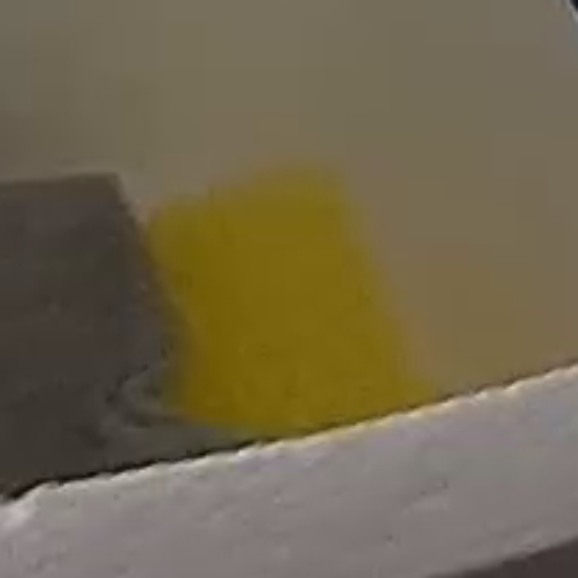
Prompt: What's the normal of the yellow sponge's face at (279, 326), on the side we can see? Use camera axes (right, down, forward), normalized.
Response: x=0.09, y=-0.56, z=-0.83

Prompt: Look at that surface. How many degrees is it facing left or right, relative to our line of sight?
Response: Right by 6 degrees.

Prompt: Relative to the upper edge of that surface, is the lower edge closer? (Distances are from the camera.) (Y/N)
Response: Y

